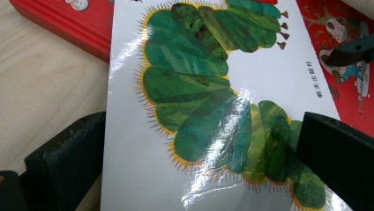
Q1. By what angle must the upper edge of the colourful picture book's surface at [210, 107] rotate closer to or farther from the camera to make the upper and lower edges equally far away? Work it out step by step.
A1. Normal (right, down, forward): x=0.24, y=-0.35, z=-0.91
Result: Turn it 21° closer to the camera.

